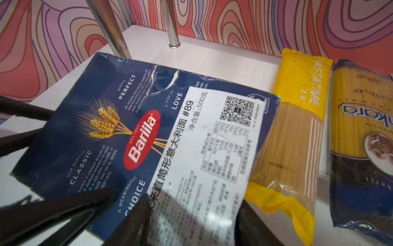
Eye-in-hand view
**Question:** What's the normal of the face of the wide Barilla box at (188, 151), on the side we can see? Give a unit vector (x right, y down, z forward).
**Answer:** (-0.18, -0.43, -0.88)

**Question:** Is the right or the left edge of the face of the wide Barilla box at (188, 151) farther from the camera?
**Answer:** Left

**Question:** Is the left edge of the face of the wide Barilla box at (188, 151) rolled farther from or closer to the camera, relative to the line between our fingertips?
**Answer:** Farther

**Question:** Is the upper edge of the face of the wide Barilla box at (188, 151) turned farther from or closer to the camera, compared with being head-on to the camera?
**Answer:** Farther

